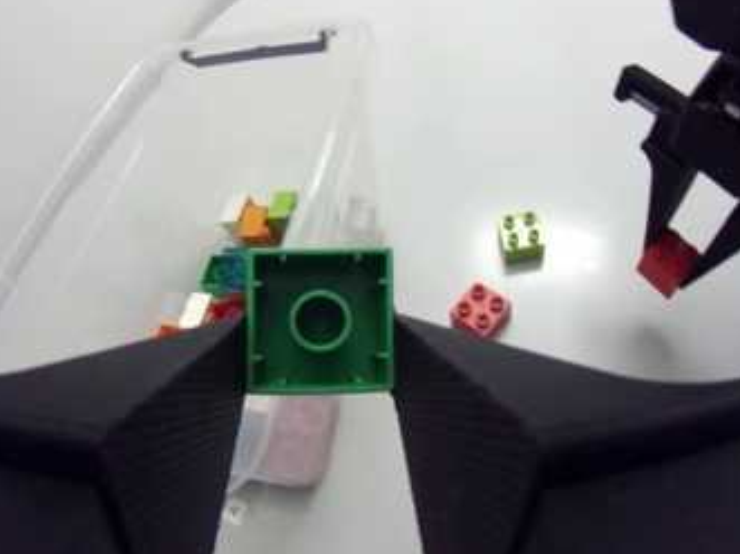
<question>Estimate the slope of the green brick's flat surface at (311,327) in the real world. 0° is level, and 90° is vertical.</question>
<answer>32°</answer>
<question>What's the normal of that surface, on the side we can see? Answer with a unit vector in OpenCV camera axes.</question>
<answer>x=0.13, y=-0.11, z=-0.98</answer>
